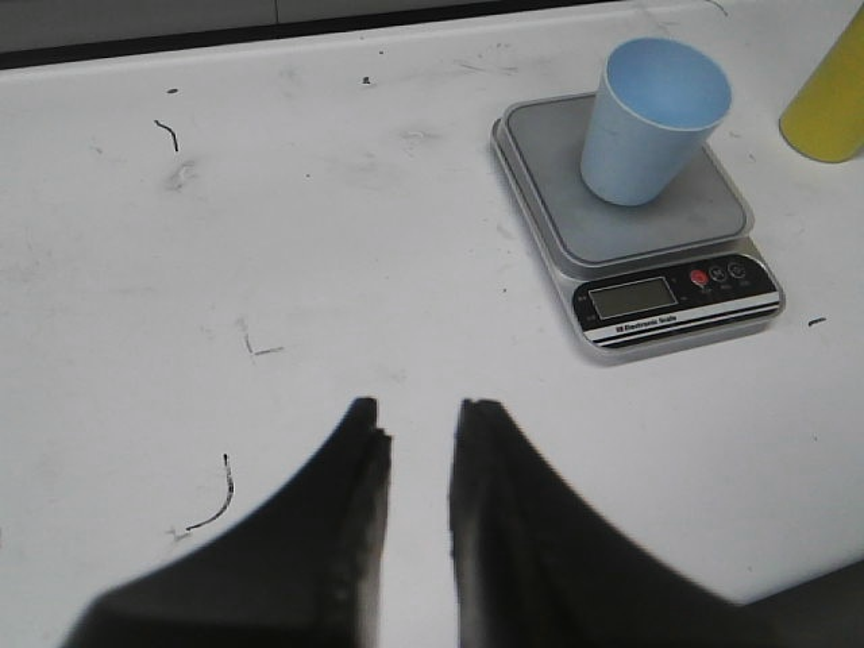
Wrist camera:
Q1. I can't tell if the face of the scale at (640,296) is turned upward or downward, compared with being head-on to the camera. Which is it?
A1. Upward.

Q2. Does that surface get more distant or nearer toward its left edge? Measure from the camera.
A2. Nearer.

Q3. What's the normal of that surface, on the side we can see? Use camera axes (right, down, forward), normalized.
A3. [0.14, -0.38, -0.92]

